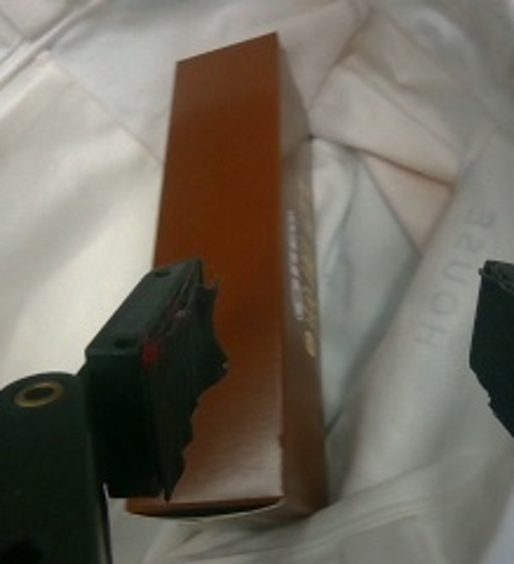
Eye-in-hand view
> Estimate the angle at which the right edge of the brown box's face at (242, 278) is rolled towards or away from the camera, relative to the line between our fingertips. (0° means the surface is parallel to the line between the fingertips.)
14 degrees towards the camera
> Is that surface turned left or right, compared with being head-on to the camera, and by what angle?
22 degrees left
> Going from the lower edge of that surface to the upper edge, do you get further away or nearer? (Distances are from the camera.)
Further away
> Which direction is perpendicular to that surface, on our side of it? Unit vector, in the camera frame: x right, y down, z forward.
(-0.31, -0.44, -0.84)
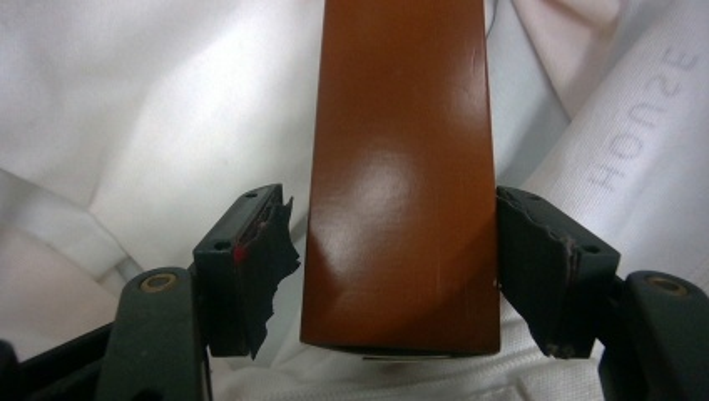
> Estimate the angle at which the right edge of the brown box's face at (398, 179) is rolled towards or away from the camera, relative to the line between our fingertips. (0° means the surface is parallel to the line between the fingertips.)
3 degrees towards the camera
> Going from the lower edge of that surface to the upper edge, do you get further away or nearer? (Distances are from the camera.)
Further away
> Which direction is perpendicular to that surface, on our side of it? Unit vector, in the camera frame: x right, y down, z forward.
(-0.05, -0.25, -0.97)
